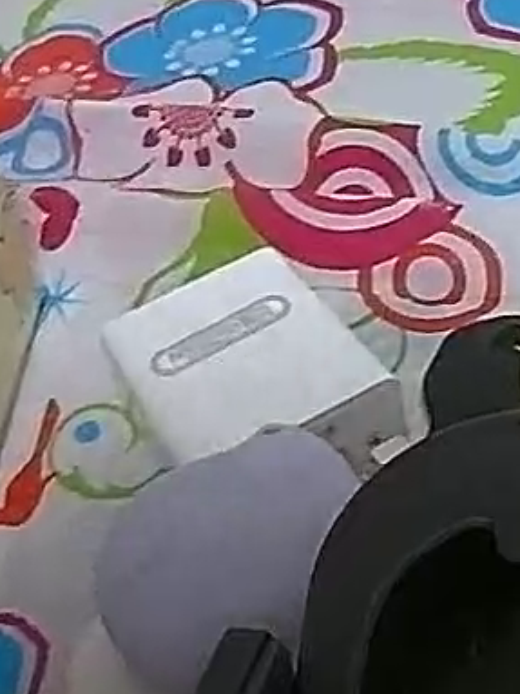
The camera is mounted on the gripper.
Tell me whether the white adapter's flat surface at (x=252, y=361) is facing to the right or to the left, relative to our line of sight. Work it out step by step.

Normal (right, down, forward): [-0.19, -0.69, -0.70]
Result: left

